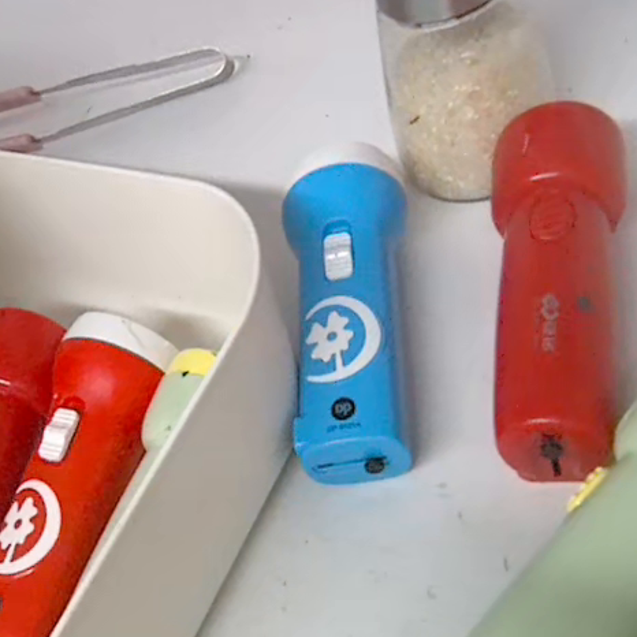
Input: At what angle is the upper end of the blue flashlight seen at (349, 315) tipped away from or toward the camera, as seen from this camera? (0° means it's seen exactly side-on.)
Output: 35 degrees away from the camera.
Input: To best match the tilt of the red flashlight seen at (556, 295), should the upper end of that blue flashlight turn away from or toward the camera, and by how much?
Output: Turn it 1 degree away from the camera.
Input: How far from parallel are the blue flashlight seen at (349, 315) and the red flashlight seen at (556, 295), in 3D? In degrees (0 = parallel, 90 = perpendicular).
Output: 9 degrees.
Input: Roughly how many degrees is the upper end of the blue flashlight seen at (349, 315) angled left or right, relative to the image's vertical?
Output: 2 degrees left.
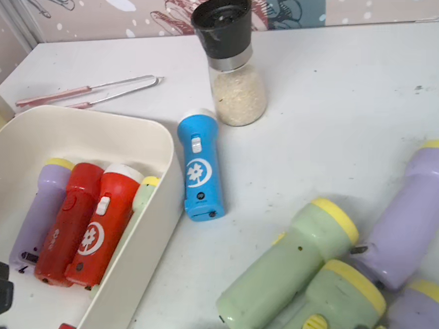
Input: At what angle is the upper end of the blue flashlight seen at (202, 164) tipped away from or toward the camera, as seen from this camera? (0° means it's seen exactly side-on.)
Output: 34 degrees away from the camera.
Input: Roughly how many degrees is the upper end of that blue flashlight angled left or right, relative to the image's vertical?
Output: 4 degrees left.
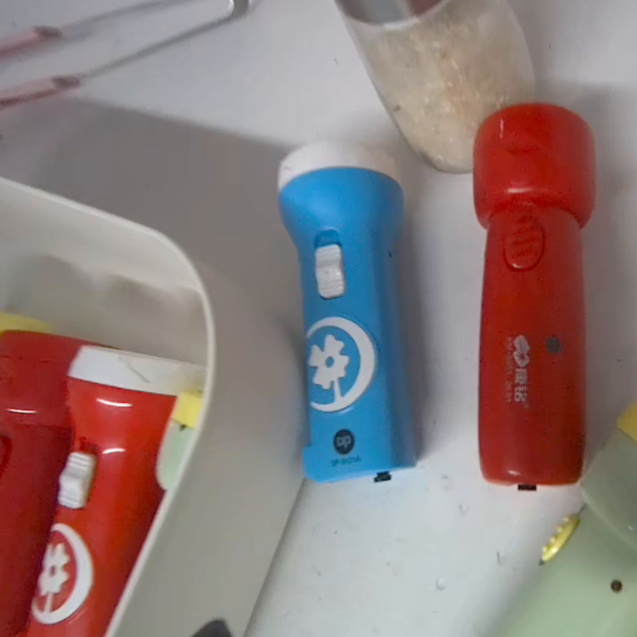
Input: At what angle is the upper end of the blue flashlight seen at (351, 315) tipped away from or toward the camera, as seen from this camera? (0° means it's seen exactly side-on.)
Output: 14 degrees away from the camera.
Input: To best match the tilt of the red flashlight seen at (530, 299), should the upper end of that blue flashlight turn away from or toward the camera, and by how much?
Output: Turn it 1 degree away from the camera.
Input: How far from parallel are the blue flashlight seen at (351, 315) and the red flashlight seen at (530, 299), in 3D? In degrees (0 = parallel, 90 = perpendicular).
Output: 9 degrees.
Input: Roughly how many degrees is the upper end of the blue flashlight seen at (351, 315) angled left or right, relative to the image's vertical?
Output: 5 degrees left.
